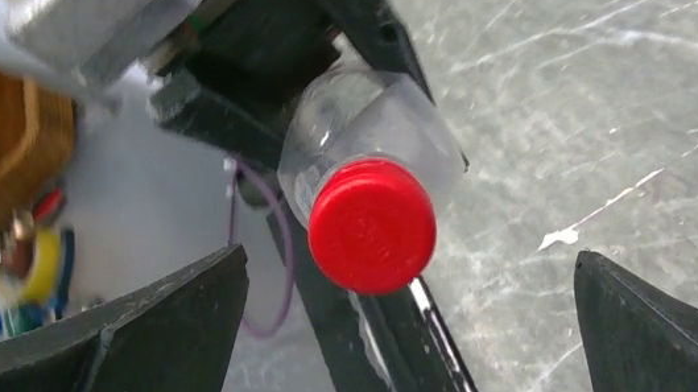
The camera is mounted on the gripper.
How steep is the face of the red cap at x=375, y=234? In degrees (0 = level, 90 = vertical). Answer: 41 deg
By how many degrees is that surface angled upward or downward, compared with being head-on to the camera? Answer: 19 deg down
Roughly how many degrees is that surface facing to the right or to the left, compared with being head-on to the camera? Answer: 5 deg left
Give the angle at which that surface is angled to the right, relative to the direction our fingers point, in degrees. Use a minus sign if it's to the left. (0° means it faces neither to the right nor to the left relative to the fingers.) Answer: 1
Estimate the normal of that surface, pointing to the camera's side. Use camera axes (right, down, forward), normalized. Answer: (-0.13, 0.27, -0.96)
